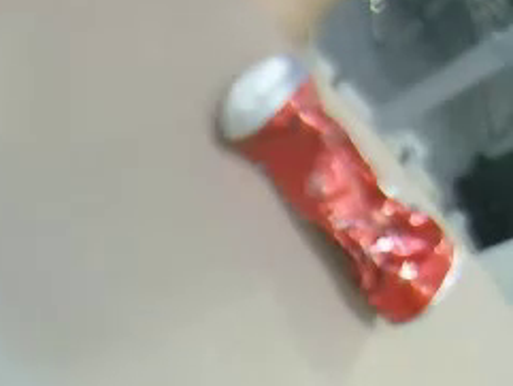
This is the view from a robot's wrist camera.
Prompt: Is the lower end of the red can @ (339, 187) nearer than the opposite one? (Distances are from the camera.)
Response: no

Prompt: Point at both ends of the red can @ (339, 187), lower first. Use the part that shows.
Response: (432, 304) and (237, 78)

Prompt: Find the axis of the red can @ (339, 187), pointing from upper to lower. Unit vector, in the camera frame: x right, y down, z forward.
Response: (0.68, 0.69, 0.23)

